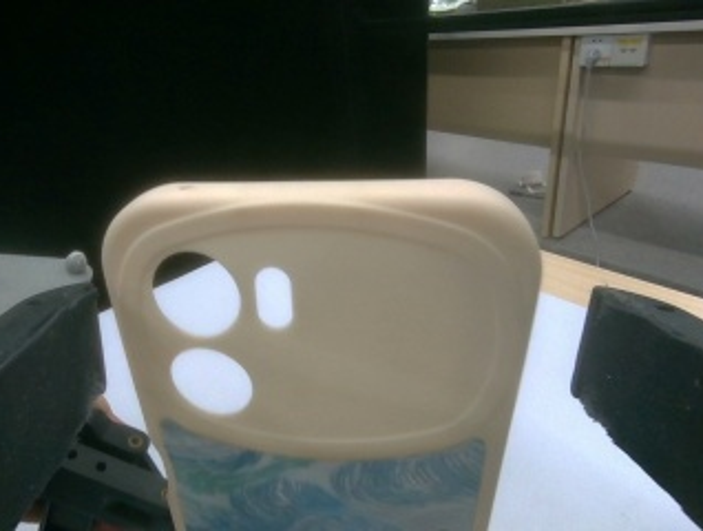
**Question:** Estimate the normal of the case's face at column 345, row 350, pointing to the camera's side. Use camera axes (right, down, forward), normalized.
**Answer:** (-0.06, 0.48, -0.88)

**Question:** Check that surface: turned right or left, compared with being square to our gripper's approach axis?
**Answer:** Left.

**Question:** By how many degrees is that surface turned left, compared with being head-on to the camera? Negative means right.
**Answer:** 6

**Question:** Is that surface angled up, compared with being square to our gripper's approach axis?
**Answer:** Nope.

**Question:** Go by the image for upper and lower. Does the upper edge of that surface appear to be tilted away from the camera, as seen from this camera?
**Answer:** Nope.

